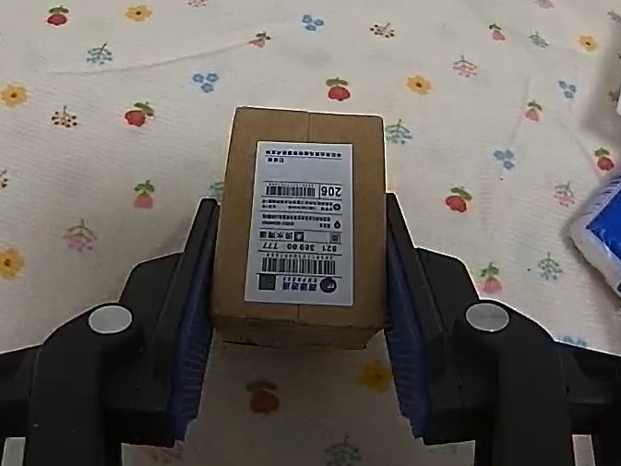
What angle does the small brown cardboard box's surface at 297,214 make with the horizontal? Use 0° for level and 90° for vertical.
7°.
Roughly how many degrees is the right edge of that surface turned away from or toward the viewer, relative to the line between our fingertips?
1° away.
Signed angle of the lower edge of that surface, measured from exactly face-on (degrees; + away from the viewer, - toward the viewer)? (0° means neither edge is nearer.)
-23
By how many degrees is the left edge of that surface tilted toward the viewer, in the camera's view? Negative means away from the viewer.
3
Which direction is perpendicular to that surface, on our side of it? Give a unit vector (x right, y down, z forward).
(0.06, -0.36, -0.93)
